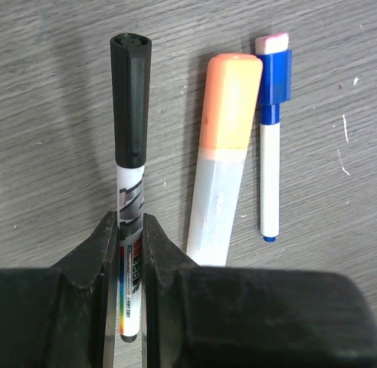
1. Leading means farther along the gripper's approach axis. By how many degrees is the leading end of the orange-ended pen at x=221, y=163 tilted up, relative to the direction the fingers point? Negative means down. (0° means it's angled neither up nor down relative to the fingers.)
63
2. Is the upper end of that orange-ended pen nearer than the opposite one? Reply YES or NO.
YES
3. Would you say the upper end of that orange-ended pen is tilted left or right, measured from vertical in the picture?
right
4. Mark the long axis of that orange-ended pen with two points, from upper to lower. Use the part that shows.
x=239, y=53 and x=203, y=265
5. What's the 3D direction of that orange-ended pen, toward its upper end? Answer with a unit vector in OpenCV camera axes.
(0.11, -0.92, -0.38)
